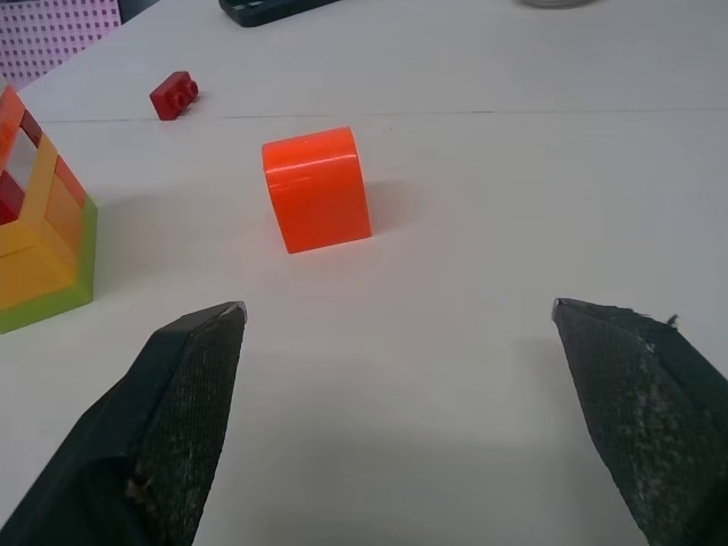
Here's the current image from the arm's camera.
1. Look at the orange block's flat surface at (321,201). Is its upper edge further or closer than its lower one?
Closer.
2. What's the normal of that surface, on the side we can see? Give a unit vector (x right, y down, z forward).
x=0.14, y=0.53, z=-0.83
